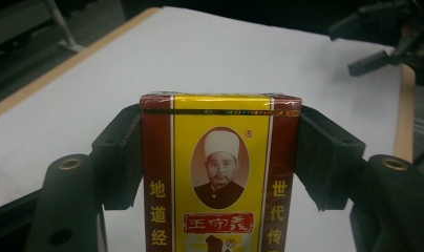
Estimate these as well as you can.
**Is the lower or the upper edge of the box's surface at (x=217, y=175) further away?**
Lower.

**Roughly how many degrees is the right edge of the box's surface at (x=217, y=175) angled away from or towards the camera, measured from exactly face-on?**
6 degrees away.

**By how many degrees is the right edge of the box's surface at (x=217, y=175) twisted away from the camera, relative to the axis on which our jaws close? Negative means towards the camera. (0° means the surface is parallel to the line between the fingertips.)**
2

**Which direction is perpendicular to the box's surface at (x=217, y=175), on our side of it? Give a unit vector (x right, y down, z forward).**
(0.08, 0.19, -0.98)

